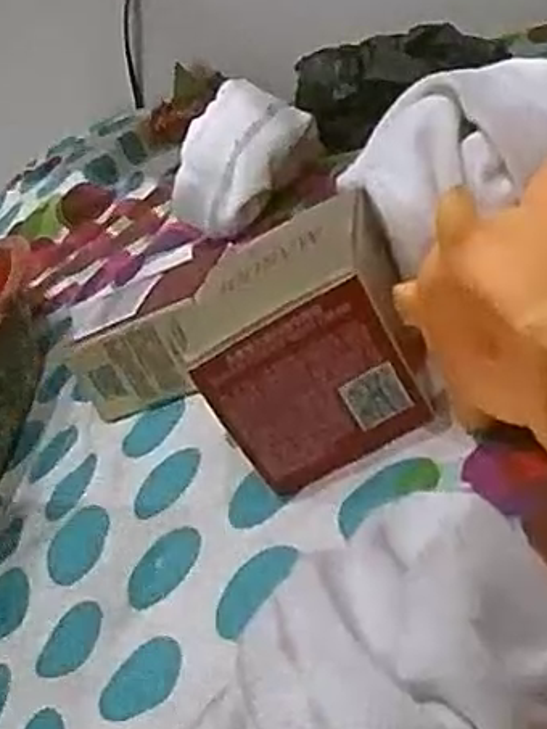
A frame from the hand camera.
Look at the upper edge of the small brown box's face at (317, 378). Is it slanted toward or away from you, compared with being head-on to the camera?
Toward.
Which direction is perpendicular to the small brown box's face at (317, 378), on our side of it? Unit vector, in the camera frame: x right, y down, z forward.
[-0.02, 0.54, -0.84]
